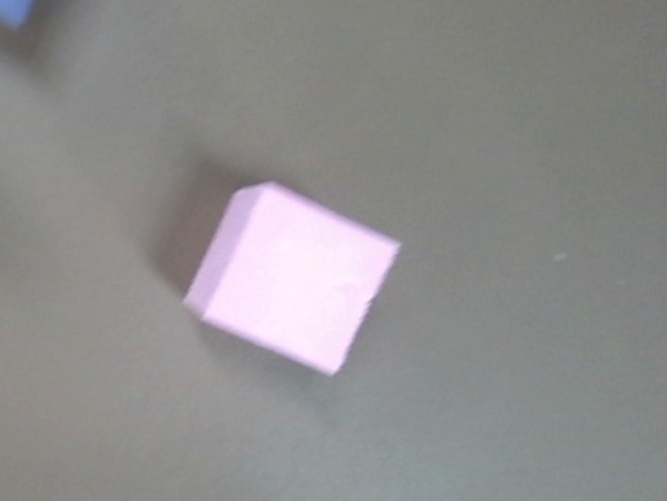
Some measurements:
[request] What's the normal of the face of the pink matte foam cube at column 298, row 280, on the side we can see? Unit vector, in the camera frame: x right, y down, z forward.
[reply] (0.35, 0.01, -0.94)
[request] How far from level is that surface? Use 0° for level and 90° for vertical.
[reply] 2 degrees.
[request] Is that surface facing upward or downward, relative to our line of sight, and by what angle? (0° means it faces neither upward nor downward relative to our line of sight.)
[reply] Down by 3 degrees.
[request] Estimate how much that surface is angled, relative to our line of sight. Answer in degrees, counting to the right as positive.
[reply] 18
